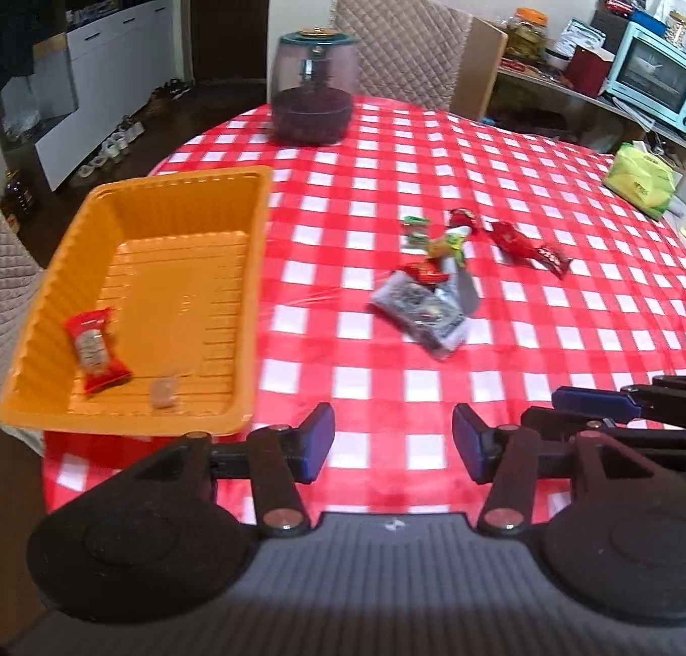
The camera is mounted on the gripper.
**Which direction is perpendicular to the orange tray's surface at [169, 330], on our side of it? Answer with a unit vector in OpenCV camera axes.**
(0.04, -0.57, -0.82)

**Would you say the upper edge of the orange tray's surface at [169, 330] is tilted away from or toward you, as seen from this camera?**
away

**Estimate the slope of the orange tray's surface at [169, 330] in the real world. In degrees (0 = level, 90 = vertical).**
0 degrees

